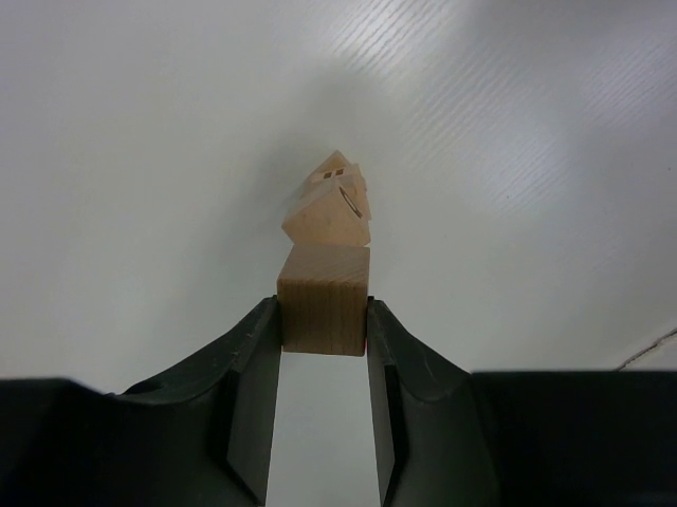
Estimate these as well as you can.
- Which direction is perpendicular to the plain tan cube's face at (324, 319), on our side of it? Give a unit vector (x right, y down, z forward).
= x=-0.06, y=0.36, z=-0.93
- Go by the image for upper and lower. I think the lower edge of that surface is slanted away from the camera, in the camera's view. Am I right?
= yes
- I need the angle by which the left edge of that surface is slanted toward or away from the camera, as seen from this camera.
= 6 deg away
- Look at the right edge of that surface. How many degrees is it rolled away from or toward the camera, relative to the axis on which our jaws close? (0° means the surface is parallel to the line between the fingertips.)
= 3 deg toward
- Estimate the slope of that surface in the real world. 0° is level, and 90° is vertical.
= 3 deg
